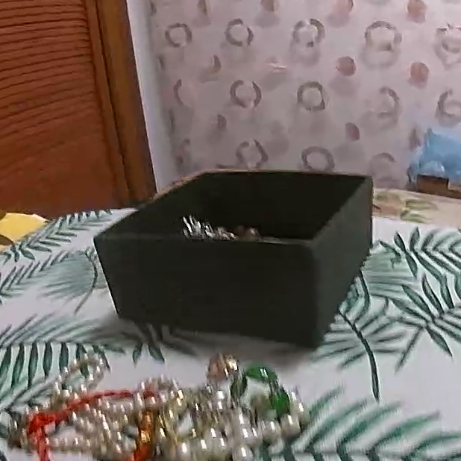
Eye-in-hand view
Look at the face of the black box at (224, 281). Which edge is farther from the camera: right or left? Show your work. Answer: Normal (right, down, forward): x=-0.44, y=0.38, z=-0.81
Result: Left
